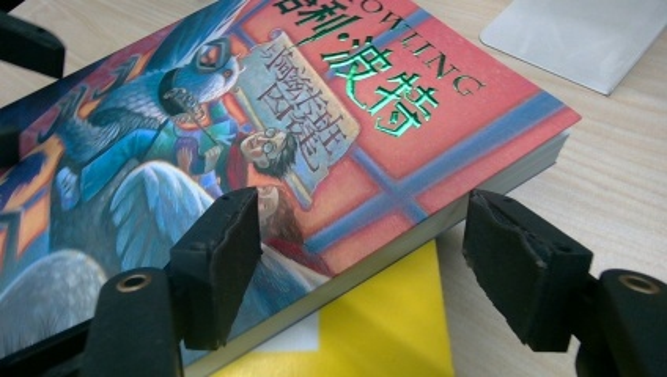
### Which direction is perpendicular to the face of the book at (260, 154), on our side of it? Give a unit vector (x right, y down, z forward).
x=-0.15, y=-0.46, z=-0.87

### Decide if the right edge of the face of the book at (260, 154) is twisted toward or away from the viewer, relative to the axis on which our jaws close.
toward

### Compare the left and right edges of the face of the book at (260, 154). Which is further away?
the left edge

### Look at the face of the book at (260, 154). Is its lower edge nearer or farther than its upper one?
nearer

